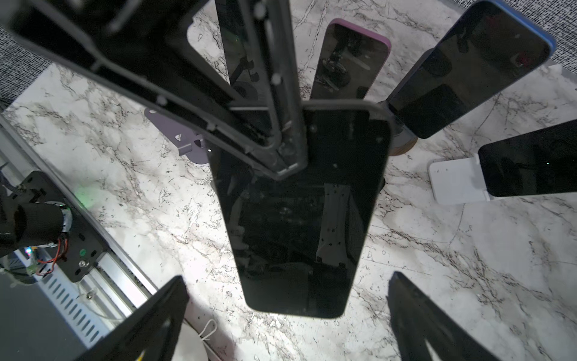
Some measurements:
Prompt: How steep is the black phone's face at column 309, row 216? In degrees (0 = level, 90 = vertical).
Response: 41 degrees.

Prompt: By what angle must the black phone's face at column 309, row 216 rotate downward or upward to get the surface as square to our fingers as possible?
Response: Turn it up by 3 degrees.

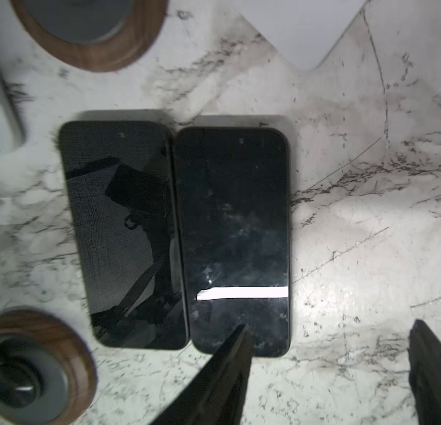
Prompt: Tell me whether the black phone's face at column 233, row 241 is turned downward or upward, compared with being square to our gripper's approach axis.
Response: Up.

